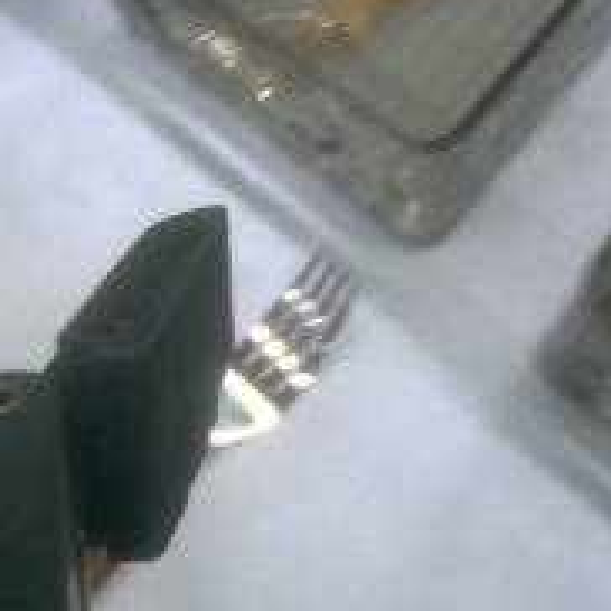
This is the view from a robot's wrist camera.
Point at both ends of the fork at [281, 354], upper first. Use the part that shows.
[338, 264] and [221, 450]
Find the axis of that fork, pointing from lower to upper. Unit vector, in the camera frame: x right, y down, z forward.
(0.53, -0.83, 0.15)
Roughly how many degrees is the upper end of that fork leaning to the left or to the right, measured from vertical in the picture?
32° right
